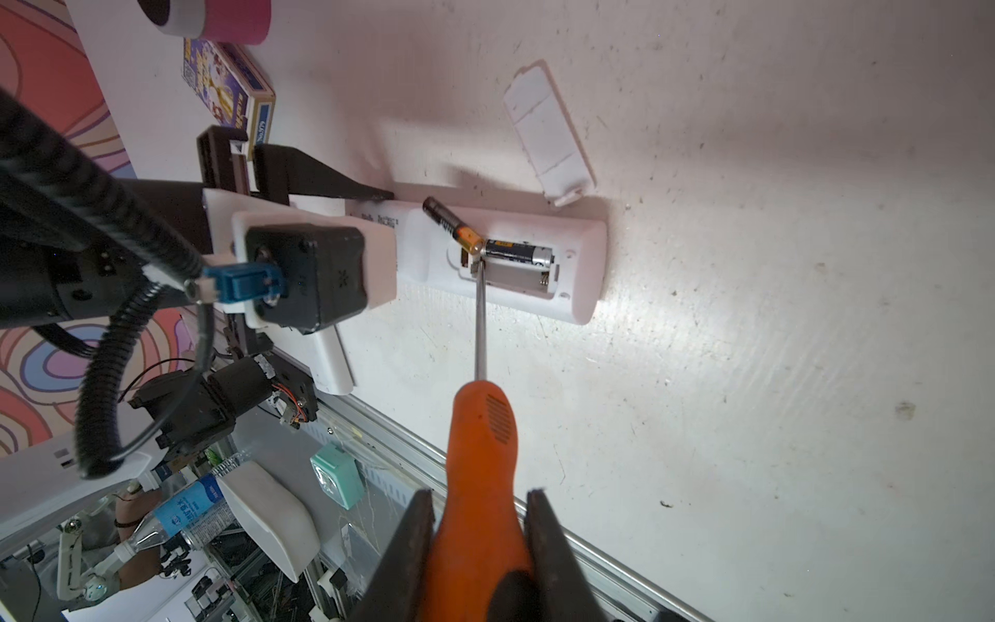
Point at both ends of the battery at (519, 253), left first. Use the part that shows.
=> (485, 247) and (553, 259)
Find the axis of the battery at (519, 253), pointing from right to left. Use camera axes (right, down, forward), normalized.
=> [-0.87, -0.22, 0.43]
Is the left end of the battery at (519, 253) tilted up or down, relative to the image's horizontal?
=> Up
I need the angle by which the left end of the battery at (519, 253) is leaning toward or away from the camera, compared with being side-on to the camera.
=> Away from the camera by 24°
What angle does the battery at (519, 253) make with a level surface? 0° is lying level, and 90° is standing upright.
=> 1°
